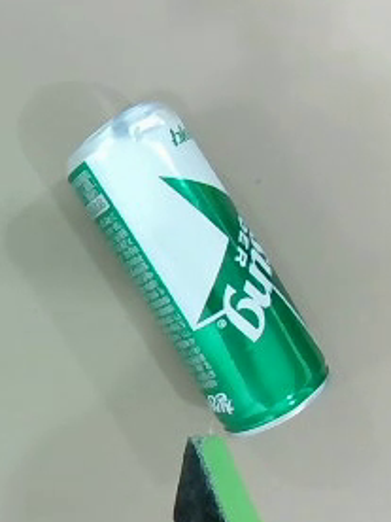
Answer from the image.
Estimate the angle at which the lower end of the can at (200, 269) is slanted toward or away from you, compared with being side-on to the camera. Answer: away from me by 3°
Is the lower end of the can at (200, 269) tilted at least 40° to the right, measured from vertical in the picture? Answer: nope
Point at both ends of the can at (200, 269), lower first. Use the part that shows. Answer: (287, 419) and (106, 123)
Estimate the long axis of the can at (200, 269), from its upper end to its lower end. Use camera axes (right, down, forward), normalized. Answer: (0.53, 0.85, 0.04)
